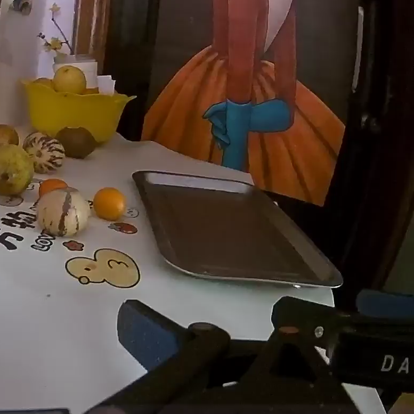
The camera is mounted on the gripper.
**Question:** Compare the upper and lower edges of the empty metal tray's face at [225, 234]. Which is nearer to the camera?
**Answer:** lower

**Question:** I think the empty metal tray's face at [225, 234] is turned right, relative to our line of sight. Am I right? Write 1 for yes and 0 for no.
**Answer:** 1

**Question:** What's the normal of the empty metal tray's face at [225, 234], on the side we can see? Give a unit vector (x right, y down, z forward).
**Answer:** x=0.23, y=-0.92, z=-0.31

